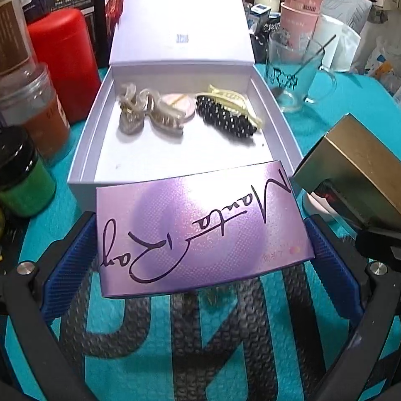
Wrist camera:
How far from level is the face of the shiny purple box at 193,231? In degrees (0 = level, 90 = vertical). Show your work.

Normal (right, down, forward): (0.02, -0.36, -0.93)
Up: (0.04, -0.54, -0.84)
Result: 12 degrees

